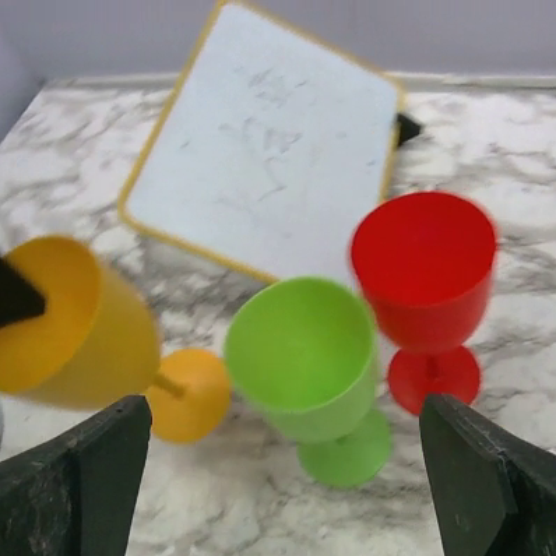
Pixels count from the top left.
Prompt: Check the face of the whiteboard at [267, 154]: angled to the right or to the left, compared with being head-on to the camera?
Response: to the right

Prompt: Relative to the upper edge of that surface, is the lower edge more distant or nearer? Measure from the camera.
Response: nearer

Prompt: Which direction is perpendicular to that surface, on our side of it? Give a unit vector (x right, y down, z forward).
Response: x=0.32, y=-0.46, z=-0.83

